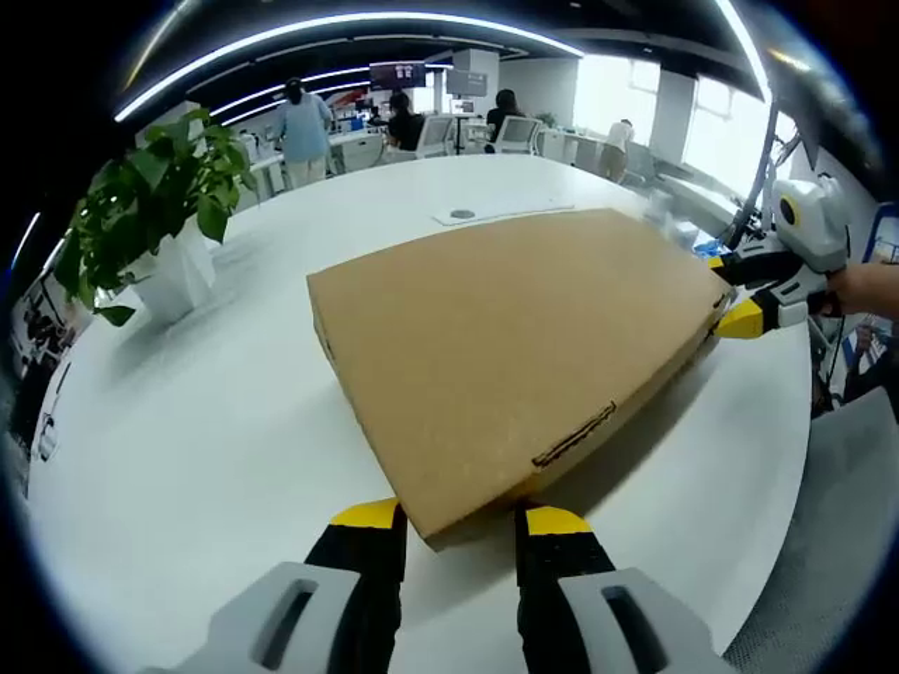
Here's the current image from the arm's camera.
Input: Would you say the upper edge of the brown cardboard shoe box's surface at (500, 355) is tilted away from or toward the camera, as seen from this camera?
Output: away
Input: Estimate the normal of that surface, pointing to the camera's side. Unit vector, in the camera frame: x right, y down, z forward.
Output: [-0.02, -0.69, -0.72]
